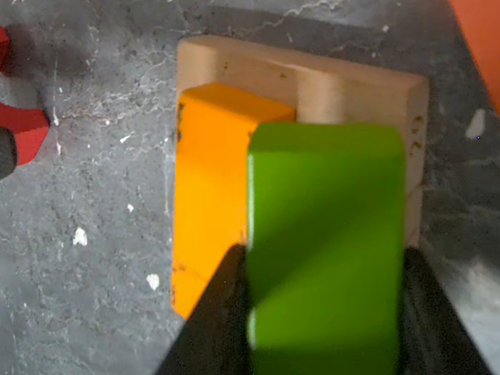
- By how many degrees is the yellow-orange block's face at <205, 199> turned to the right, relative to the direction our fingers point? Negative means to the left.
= -36
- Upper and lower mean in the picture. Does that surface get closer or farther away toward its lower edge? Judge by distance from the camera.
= Farther away.
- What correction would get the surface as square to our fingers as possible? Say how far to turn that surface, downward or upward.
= Turn it downward by 22 degrees.
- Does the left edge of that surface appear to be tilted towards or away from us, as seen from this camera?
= Away from us.
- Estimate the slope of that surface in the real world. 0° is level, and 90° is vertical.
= 1 degree.
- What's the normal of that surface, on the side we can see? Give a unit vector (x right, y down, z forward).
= (-0.68, 0.33, -0.65)
